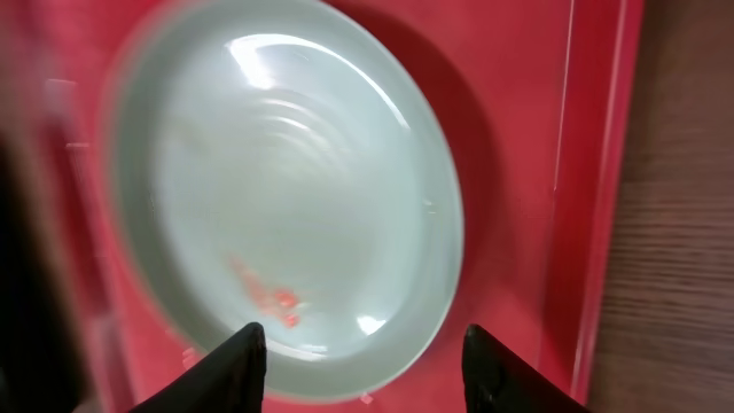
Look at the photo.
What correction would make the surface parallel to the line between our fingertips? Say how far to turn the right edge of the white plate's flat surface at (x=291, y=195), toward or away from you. turn it away from me by 22°
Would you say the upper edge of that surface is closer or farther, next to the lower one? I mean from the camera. closer
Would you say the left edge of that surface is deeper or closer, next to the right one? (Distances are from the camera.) deeper
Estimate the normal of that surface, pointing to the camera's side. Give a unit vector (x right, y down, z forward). [-0.37, 0.28, -0.89]
